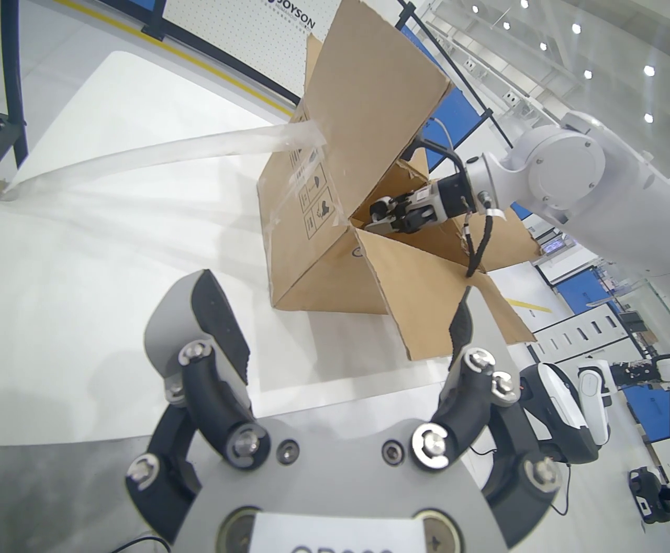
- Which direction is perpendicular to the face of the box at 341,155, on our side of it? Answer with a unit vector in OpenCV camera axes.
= x=-0.81, y=-0.07, z=-0.58
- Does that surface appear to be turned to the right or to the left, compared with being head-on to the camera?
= to the left
